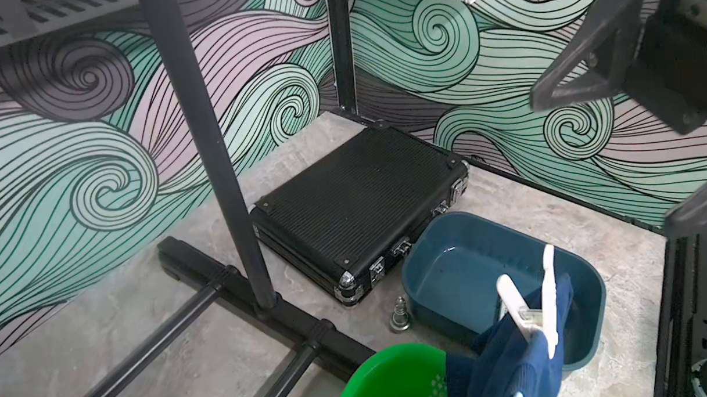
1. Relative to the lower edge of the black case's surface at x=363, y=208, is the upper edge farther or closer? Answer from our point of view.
Farther.
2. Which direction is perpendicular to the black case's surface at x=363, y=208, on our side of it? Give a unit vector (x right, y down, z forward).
(-0.07, -0.73, -0.68)
